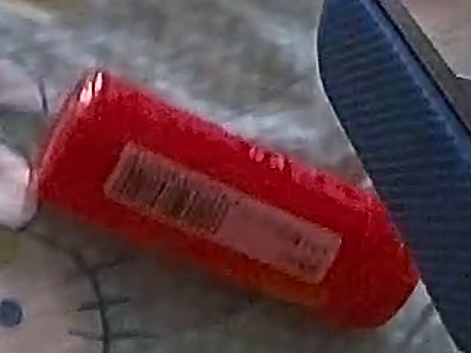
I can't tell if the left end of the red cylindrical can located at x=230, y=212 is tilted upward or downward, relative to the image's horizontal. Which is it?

upward

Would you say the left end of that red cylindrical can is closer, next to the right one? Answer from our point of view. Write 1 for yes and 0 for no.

1

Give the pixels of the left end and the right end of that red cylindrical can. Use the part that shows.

x=49, y=121 and x=413, y=292

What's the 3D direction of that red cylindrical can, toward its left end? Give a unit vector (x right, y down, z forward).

[-0.84, -0.44, -0.31]

